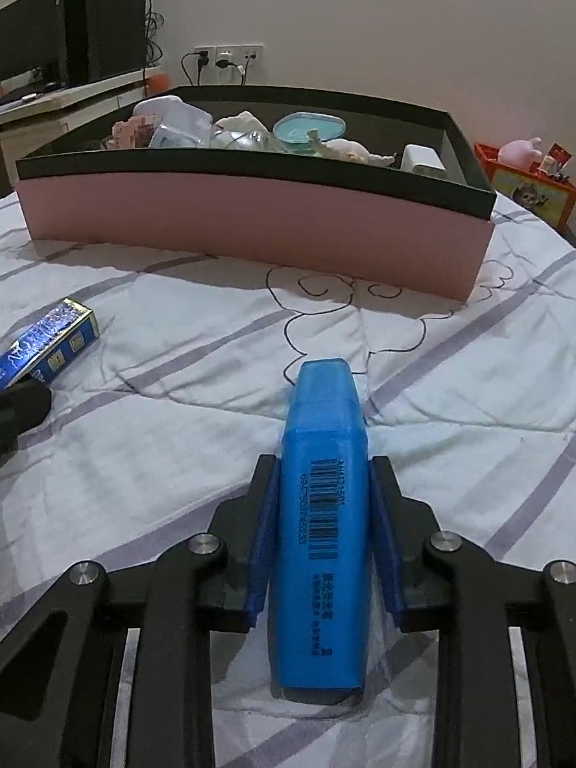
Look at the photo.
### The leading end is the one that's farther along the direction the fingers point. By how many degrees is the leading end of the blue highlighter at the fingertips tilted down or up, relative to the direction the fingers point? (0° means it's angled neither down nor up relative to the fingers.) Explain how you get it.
Ends: upper (325, 358); lower (322, 690)
Axis, lower to upper (right, down, forward): (0.06, -0.83, 0.55)
Fingers: (0.08, -0.29, 0.95)
Result: 40° up

